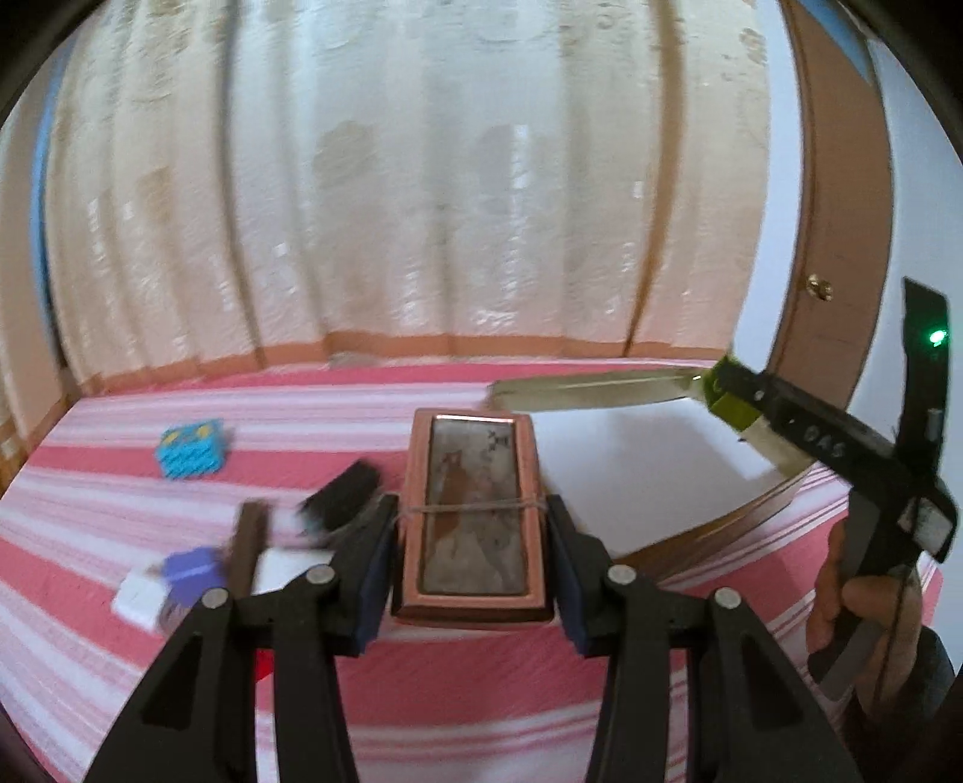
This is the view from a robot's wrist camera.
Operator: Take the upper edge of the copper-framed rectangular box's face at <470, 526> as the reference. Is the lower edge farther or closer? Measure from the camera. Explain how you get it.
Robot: Normal (right, down, forward): x=0.09, y=-0.72, z=-0.69
Result: closer
